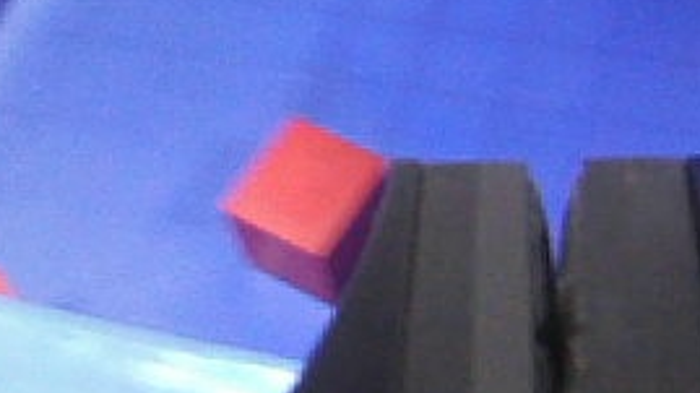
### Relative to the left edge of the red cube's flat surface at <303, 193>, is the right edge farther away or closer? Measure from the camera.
Closer

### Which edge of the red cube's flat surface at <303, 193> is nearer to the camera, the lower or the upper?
The lower edge

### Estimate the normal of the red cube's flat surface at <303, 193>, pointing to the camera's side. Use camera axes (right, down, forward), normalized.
x=-0.14, y=-0.56, z=-0.82

